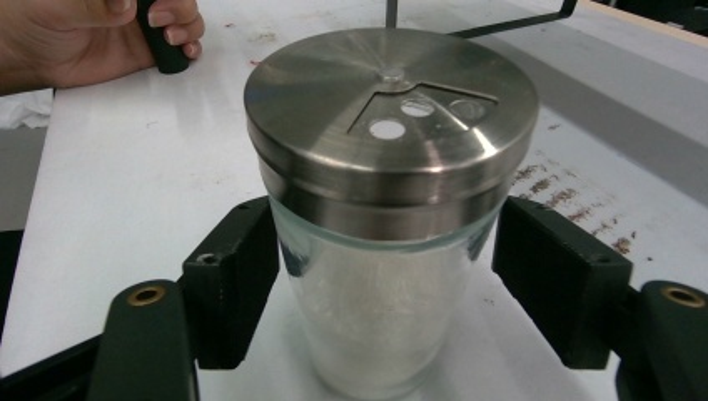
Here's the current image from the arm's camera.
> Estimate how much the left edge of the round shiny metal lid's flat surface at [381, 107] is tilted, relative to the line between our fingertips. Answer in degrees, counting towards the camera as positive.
-1
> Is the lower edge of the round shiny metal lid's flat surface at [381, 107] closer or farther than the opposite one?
closer
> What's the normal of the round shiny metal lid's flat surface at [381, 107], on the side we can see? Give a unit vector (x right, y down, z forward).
x=-0.02, y=-0.69, z=-0.73
